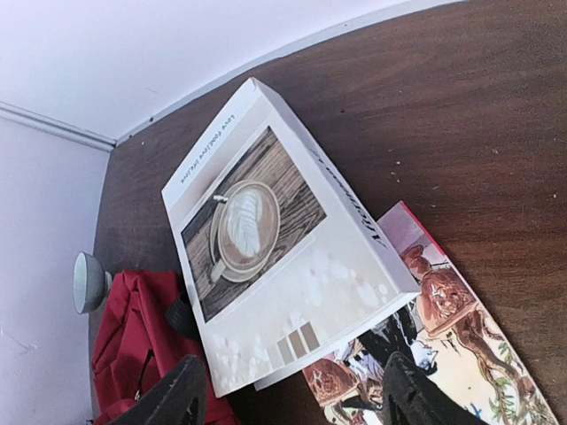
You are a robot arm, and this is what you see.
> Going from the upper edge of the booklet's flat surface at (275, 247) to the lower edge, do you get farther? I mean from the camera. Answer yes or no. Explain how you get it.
Normal (right, down, forward): (-0.65, -0.21, -0.72)
Result: no
